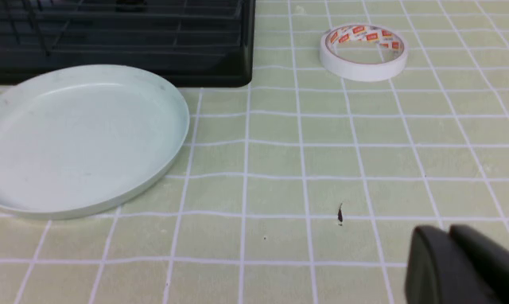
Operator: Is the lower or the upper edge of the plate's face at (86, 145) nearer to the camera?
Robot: The lower edge.
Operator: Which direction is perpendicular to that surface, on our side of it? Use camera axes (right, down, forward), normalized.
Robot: x=0.00, y=-0.73, z=-0.69
